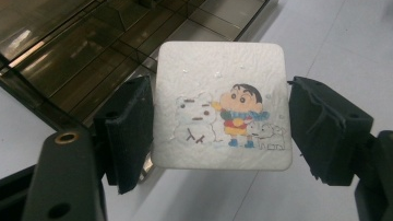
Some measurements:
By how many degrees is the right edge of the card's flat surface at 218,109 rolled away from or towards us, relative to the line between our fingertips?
towards by 1 degree
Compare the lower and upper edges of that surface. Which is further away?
upper
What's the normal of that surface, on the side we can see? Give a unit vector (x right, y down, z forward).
x=-0.05, y=-0.29, z=-0.96
